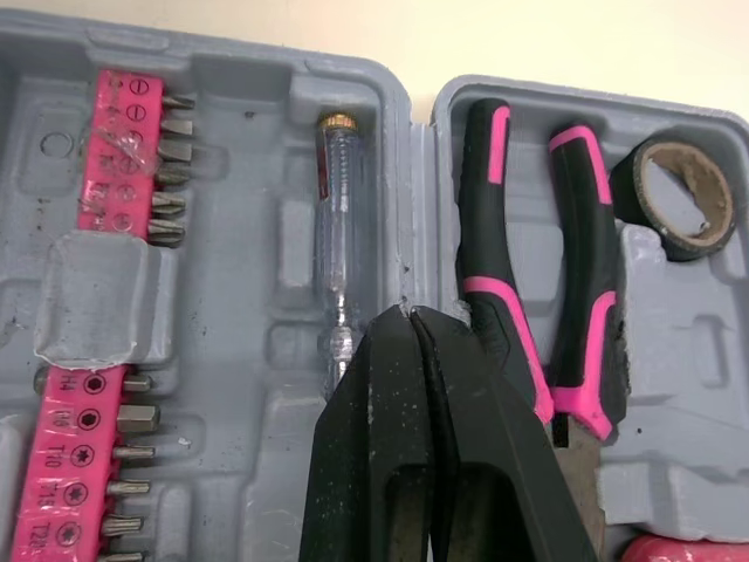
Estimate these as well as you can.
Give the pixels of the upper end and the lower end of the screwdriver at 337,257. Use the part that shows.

338,112 and 337,397

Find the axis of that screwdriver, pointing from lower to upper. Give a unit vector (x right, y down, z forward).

(-0.02, -0.97, 0.23)

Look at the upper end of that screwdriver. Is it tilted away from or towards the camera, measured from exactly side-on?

Away from the camera

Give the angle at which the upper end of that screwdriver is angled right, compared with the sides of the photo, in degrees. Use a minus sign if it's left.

0

